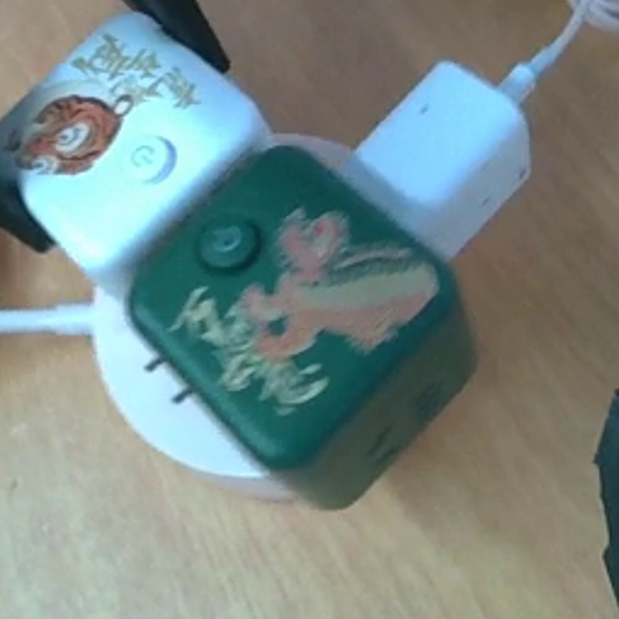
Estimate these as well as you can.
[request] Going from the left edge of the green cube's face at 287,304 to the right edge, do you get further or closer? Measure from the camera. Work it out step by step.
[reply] Normal (right, down, forward): x=-0.22, y=-0.33, z=-0.92
Result: Closer
